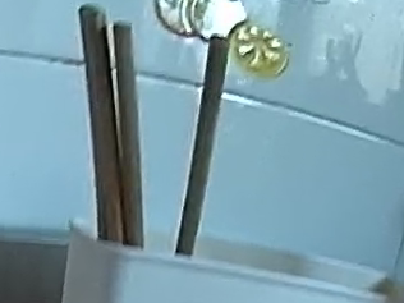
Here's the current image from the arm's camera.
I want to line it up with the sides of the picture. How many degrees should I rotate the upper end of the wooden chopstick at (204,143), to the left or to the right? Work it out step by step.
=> Ends: upper (220,32); lower (183,256)
Result: turn it left by 9°
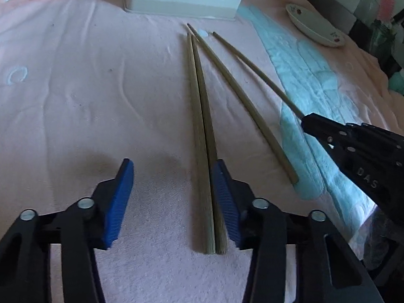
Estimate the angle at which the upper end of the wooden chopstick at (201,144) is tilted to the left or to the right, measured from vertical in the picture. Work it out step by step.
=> Ends: upper (187,33); lower (209,254)
Result: left by 6°
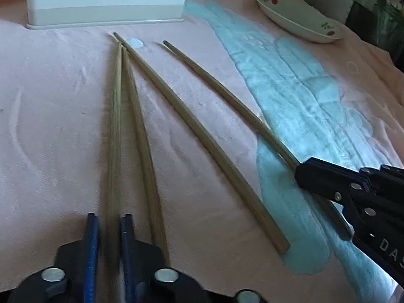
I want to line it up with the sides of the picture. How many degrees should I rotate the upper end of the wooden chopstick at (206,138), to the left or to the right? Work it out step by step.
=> Ends: upper (113,34); lower (285,252)
Result: turn it right by 38°
